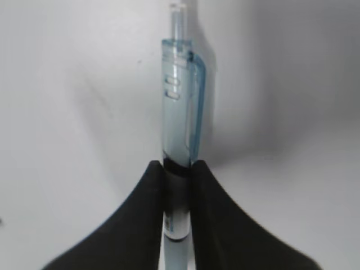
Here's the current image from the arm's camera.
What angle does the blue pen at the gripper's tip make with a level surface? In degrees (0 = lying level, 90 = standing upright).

13 deg

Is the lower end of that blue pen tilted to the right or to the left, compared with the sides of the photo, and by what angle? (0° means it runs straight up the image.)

1 deg to the left

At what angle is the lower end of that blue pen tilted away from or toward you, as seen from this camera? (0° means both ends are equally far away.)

17 deg away from me

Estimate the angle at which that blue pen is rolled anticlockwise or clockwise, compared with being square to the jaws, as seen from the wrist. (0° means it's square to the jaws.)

1 deg clockwise

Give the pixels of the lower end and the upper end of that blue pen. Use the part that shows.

(178, 240) and (182, 4)

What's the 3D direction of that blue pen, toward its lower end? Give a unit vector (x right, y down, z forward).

(-0.02, 0.96, 0.29)

